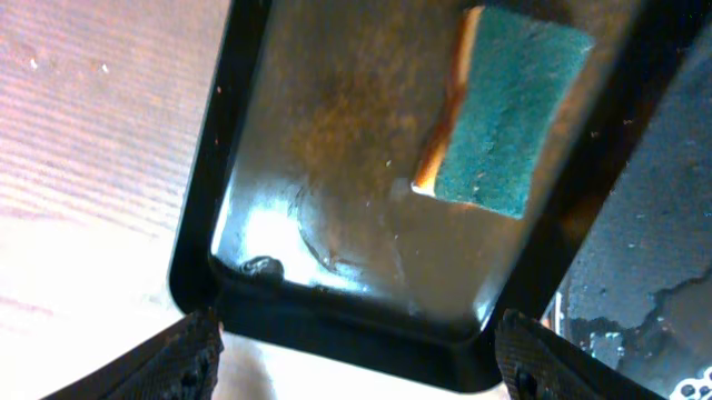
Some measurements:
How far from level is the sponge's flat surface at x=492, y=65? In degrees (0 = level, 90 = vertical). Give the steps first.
Normal (right, down, forward): [-0.01, 0.29, -0.96]
Up: [0.02, 0.28, -0.96]
Result: 2°.
